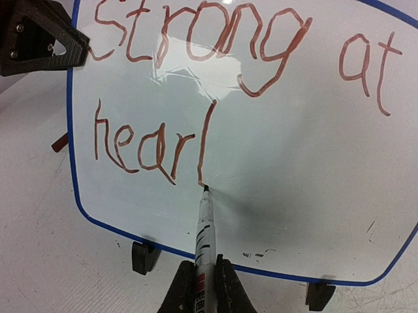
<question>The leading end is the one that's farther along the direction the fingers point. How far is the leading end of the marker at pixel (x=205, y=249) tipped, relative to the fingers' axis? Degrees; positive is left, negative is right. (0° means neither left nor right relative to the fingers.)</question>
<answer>-1</answer>
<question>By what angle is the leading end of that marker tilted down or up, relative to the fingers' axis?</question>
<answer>2 degrees down</answer>
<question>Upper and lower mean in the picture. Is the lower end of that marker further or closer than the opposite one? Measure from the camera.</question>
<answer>closer</answer>
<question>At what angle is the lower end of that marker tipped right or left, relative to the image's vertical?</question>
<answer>0 degrees</answer>
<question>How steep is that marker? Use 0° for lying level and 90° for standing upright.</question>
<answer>28 degrees</answer>
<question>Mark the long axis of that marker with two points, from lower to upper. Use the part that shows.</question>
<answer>(x=205, y=312) and (x=206, y=185)</answer>
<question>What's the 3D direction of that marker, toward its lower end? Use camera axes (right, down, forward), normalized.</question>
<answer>(0.01, 0.41, -0.91)</answer>
